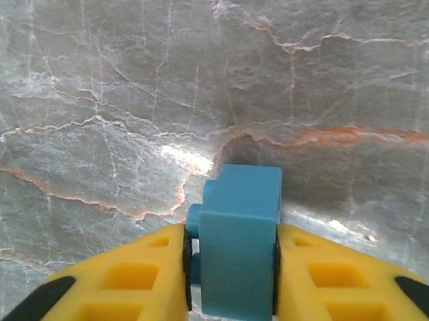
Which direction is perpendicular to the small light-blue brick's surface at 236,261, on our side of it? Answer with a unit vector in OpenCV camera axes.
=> (-0.24, 0.30, -0.92)
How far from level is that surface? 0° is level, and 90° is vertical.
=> 4 degrees.
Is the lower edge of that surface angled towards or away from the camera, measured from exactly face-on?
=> Away.
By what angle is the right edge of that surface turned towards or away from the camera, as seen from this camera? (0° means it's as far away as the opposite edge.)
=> 12 degrees towards.
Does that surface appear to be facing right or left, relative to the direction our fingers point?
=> Left.
